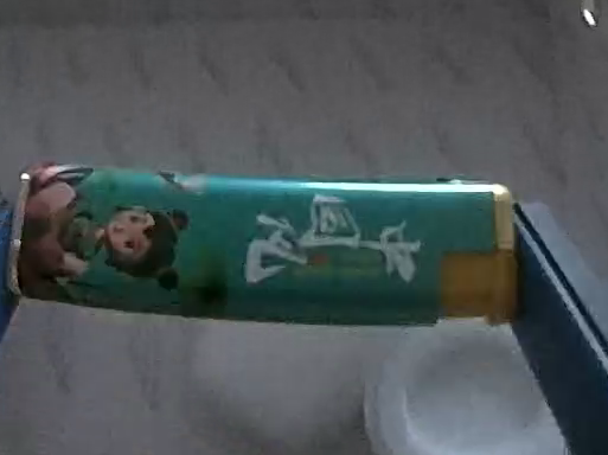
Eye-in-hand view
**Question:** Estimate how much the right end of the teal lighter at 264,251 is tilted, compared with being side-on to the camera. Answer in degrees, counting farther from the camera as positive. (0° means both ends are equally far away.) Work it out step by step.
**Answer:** Ends: right 517,262; left 13,220
Axis, left to right (right, down, forward): [1.00, 0.07, -0.03]
Result: -5

